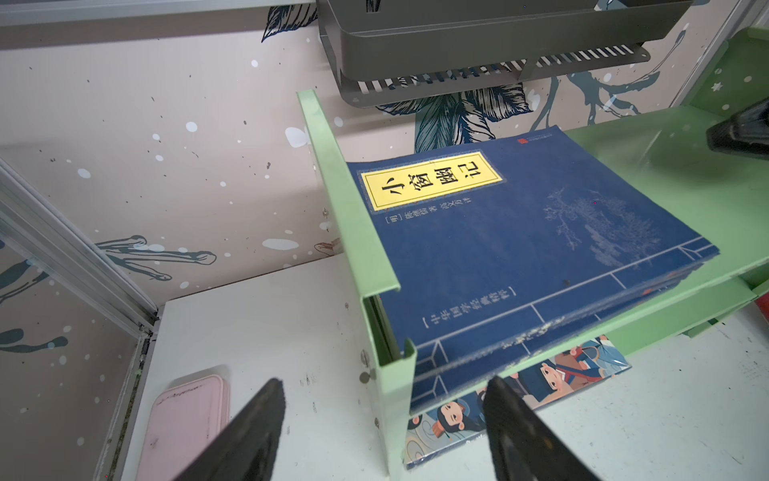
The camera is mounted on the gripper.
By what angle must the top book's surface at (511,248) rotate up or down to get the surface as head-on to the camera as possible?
turn it 40° down

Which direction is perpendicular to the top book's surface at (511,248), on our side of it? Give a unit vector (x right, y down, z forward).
(0.03, -0.63, -0.78)

